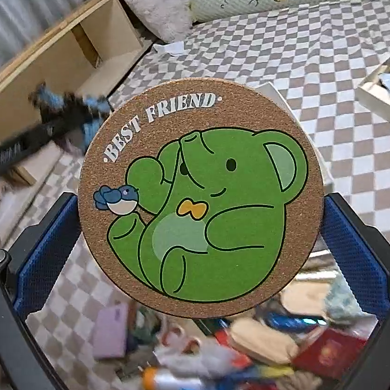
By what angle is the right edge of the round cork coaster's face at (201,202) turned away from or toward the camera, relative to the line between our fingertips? 1 degree toward
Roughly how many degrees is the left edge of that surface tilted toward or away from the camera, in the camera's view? 1 degree away
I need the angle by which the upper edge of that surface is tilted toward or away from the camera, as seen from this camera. 2 degrees toward
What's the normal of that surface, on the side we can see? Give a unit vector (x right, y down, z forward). [-0.03, 0.01, -1.00]
